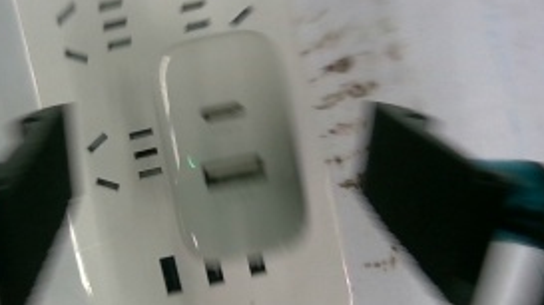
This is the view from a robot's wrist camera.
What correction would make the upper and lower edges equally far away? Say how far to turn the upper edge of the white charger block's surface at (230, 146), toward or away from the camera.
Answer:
0°.
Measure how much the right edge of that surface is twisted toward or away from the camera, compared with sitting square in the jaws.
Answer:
1° toward.
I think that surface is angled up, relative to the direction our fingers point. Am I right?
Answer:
Yes.
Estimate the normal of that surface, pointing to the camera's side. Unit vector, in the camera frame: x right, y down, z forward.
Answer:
(0.20, 0.02, -0.98)
